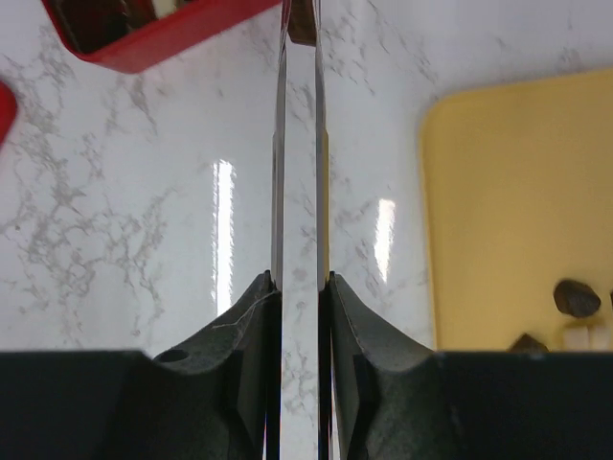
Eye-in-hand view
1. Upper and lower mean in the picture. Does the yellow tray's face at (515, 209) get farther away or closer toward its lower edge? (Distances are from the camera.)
Farther away
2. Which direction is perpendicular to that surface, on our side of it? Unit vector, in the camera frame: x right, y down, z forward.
(-0.09, 0.23, -0.97)
